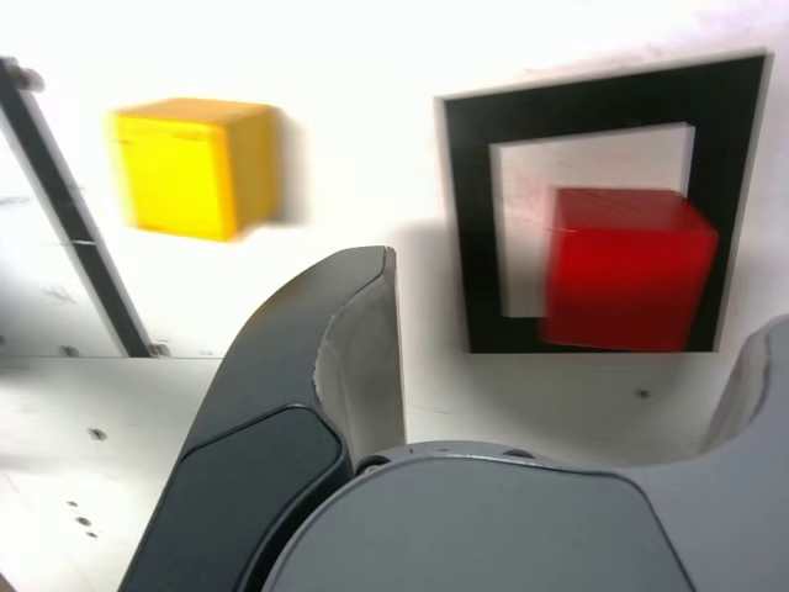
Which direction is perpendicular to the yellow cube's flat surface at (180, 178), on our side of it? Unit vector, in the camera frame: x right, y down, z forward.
x=-0.22, y=0.46, z=-0.86

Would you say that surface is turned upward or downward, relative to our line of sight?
down

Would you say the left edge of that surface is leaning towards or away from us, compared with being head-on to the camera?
away

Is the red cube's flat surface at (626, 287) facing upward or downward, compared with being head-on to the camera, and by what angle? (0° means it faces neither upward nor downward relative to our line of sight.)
27° down

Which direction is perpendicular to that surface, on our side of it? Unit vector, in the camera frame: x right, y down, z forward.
x=-0.24, y=0.46, z=-0.86

